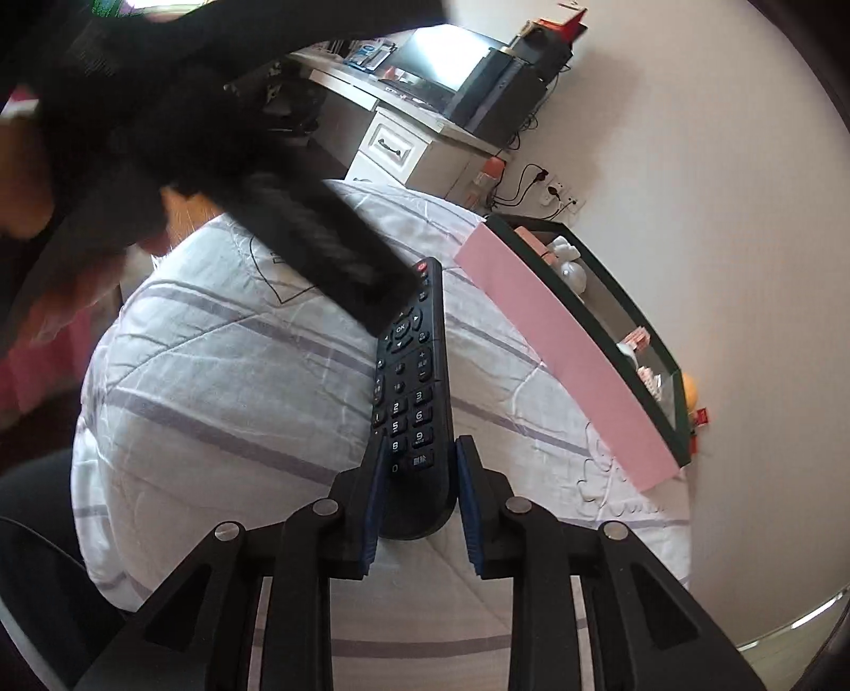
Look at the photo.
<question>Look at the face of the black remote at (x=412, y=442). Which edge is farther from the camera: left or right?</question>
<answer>left</answer>
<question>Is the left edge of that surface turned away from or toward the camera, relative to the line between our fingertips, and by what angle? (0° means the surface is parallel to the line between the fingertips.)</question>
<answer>40 degrees away</answer>
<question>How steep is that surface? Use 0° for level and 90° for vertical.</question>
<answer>69 degrees</answer>
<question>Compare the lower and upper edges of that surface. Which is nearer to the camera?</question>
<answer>lower</answer>
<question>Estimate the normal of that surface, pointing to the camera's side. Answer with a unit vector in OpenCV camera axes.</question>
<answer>(-0.63, -0.53, -0.58)</answer>
